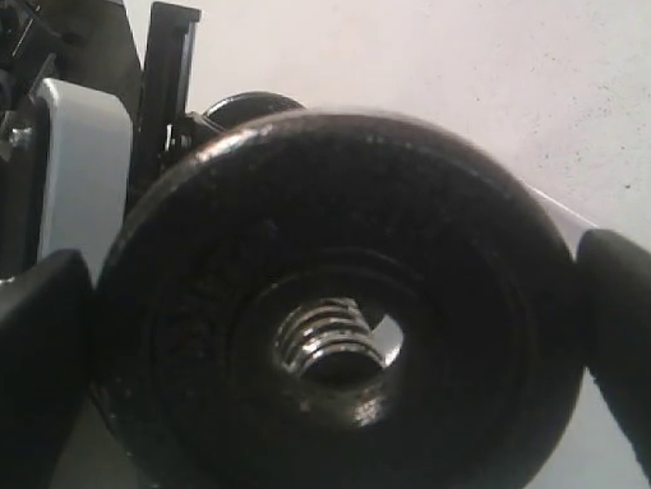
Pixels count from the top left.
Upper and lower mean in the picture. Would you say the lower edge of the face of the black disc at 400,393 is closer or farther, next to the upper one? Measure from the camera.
Farther
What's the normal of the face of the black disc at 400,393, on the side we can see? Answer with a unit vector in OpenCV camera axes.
x=0.02, y=0.27, z=-0.96
